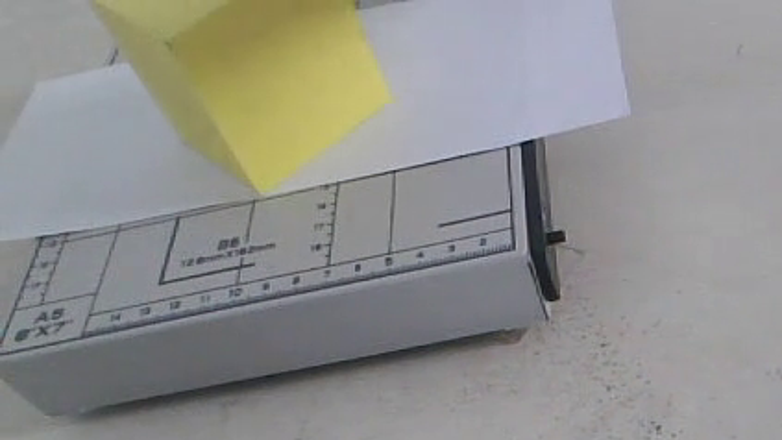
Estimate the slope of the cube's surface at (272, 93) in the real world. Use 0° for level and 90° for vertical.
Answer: 88 degrees.
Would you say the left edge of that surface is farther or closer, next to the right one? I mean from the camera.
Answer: Closer.
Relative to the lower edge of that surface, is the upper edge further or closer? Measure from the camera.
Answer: Closer.
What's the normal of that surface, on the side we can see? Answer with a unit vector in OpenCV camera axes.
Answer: [0.56, 0.39, -0.73]
